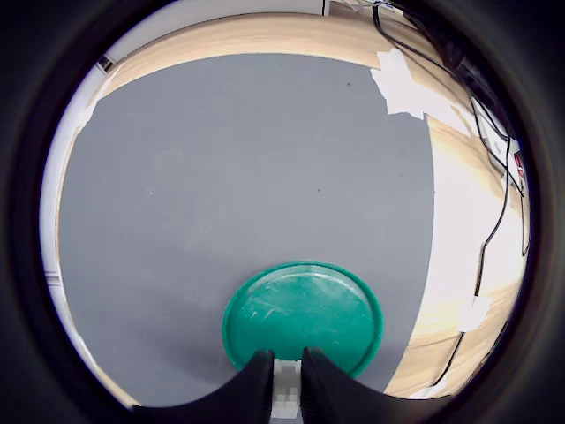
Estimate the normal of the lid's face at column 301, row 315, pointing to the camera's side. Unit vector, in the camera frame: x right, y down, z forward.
x=-0.07, y=-0.13, z=-0.99
